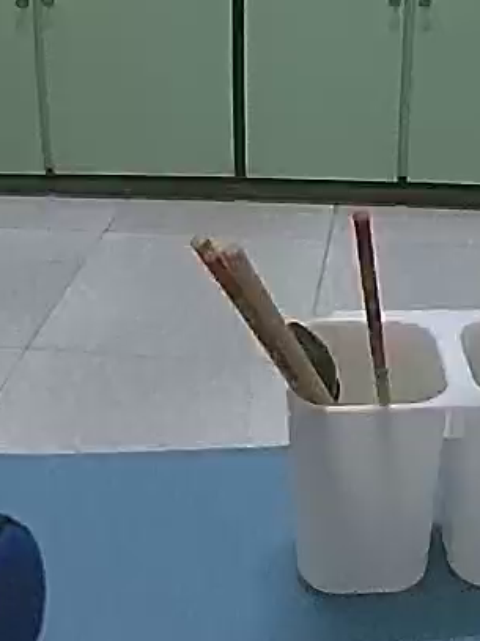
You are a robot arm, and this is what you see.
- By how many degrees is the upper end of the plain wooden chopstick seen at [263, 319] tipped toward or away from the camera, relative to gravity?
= 20° toward
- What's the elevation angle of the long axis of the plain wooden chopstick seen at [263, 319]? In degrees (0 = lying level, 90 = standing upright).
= 61°
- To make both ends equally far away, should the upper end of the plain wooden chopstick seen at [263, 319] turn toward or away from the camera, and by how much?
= Turn it 45° away from the camera
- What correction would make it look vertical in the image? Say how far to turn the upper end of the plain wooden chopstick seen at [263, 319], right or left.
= Turn it 33° right
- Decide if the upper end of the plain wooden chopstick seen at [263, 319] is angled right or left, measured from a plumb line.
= Left
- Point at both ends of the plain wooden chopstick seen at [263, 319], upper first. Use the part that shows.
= [206, 230] and [322, 408]
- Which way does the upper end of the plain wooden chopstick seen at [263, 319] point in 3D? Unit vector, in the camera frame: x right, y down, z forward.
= (-0.41, -0.60, -0.69)
